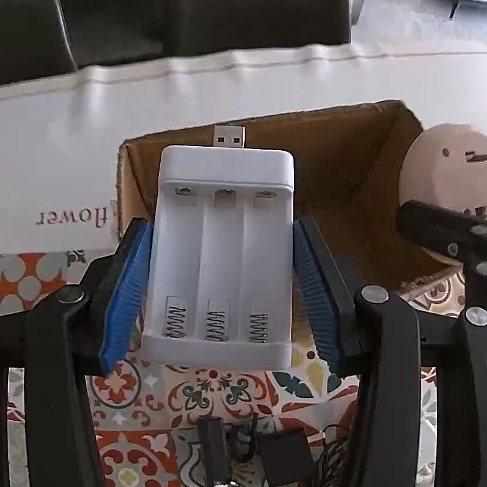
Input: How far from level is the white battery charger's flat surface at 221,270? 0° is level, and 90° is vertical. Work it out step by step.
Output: Normal (right, down, forward): [0.06, -0.22, -0.97]
Up: [0.04, -0.38, -0.92]
Result: 10 degrees
